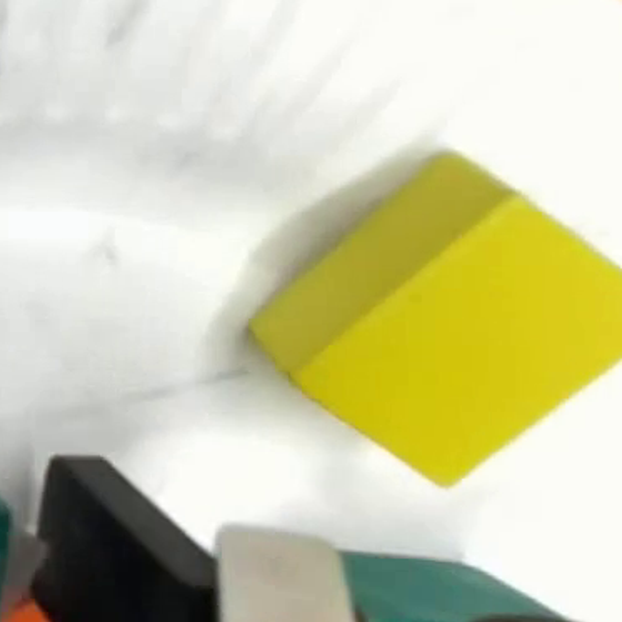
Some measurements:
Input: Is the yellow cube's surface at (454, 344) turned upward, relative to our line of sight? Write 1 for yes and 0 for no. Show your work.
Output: Normal (right, down, forward): (0.39, 0.35, -0.85)
Result: 0
